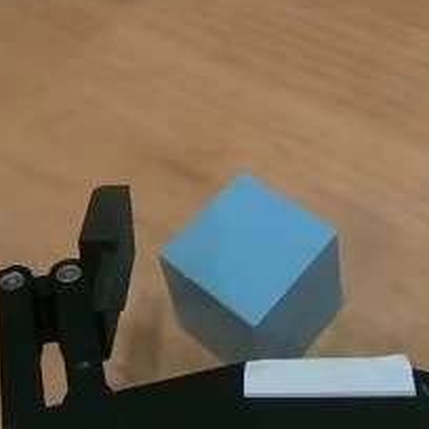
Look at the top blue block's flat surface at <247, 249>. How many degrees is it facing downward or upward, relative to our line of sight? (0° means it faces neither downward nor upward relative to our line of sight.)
Up by 34 deg

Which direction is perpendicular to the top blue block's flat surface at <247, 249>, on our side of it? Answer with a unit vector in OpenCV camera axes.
[-0.14, -0.59, -0.80]

